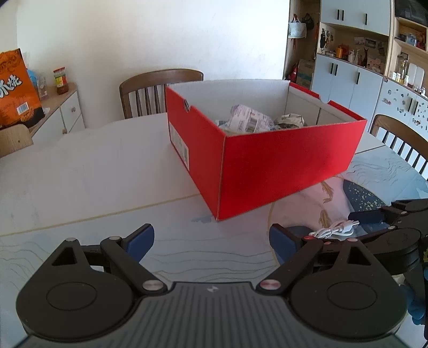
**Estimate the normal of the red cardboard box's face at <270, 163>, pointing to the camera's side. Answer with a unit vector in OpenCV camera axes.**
[0.40, 0.61, -0.68]

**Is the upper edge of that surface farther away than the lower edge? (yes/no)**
no

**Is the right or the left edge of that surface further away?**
the right edge

